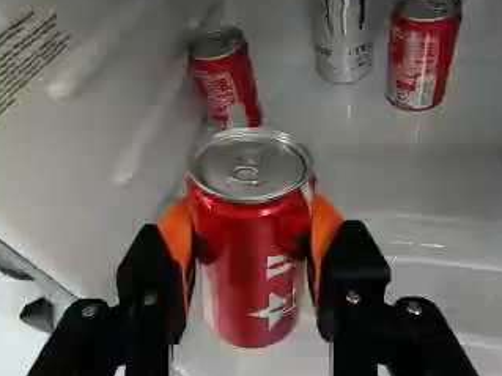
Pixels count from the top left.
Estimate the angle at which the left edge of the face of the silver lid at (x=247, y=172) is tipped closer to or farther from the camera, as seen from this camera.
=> farther from the camera by 6°
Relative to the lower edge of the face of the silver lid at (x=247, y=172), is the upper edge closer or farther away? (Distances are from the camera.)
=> farther away
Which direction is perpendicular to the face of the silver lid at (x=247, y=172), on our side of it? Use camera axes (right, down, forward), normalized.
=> [-0.06, -0.73, -0.68]
